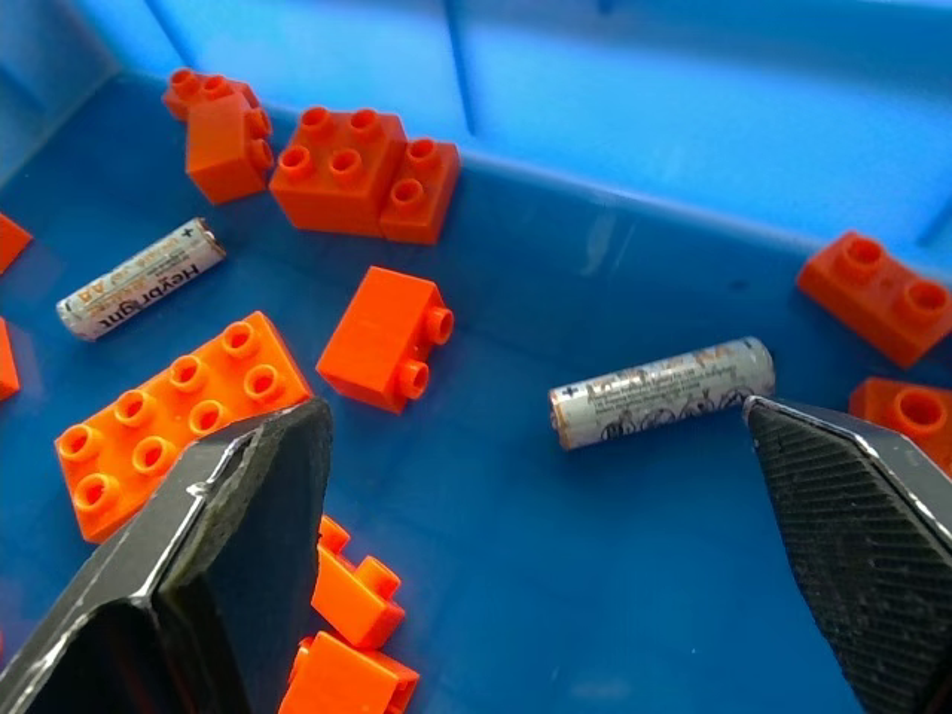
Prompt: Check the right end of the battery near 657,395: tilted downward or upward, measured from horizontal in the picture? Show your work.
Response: Ends: right 773,361; left 552,425
Result: up

